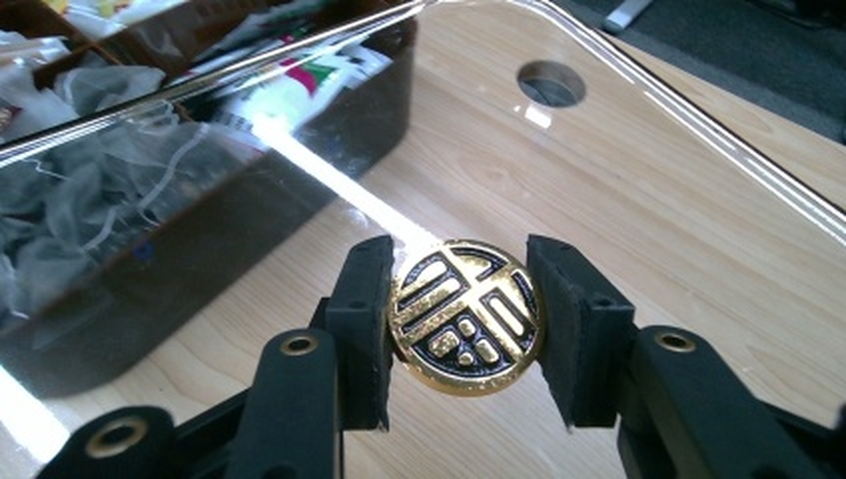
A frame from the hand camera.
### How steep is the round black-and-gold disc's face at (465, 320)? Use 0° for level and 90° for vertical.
4°

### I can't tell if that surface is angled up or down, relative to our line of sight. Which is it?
Up

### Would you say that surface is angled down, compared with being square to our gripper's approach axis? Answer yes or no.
No

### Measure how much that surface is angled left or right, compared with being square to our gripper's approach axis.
Right by 4°

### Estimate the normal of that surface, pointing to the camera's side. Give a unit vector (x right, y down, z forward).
[0.06, -0.45, -0.89]

